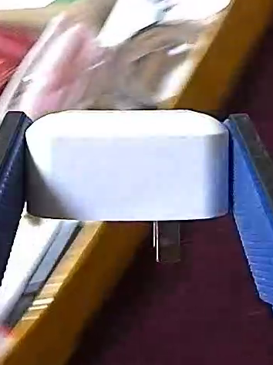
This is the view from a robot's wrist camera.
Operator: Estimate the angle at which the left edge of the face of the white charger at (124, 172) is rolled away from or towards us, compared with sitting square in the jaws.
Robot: 0°.
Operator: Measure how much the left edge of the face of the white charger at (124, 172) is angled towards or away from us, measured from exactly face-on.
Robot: 0°.
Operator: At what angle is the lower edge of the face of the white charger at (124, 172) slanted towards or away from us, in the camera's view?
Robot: 14° away from us.
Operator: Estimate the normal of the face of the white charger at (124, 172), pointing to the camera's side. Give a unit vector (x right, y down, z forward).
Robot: [0.02, 0.26, -0.97]
